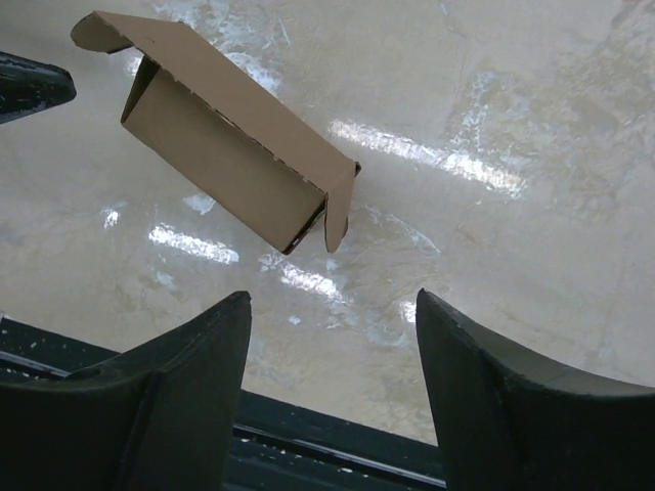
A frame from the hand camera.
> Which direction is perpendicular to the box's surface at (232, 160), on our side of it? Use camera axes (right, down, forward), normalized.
[-0.07, 0.16, -0.98]
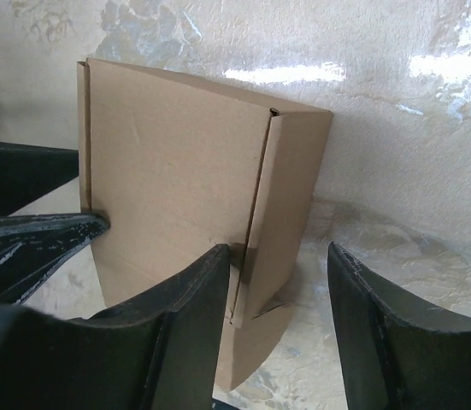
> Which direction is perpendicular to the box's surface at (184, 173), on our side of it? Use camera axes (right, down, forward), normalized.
[-0.56, 0.26, -0.78]
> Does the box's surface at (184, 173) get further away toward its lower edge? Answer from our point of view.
Yes
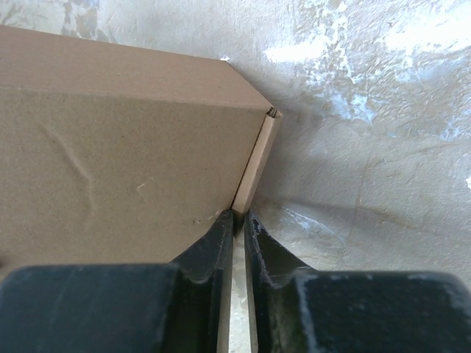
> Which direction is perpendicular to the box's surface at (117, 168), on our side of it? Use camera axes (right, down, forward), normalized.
[0.32, 0.60, -0.74]
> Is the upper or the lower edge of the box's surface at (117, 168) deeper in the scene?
Lower
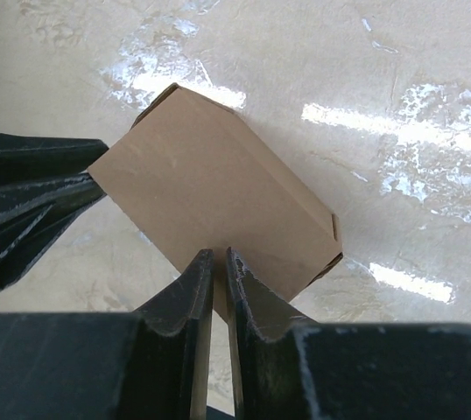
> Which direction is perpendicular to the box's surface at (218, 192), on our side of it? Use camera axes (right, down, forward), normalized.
[-0.01, -0.11, -0.99]
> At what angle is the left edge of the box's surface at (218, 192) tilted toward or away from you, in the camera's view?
Away by 3 degrees
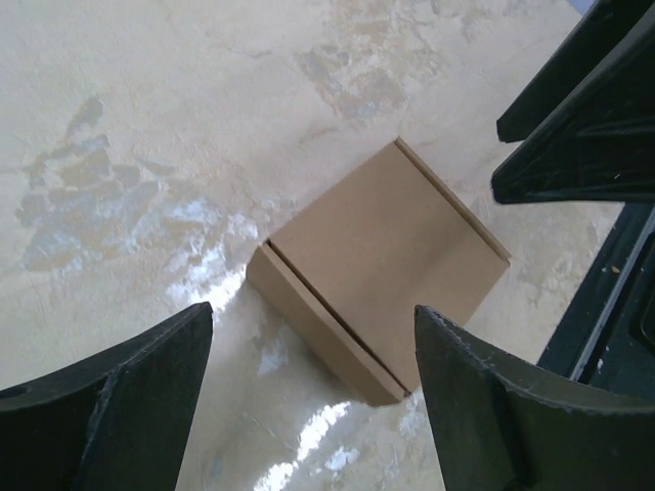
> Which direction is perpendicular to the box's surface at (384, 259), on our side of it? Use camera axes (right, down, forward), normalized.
[0.30, -0.35, -0.89]
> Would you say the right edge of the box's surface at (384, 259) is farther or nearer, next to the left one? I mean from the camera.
Farther
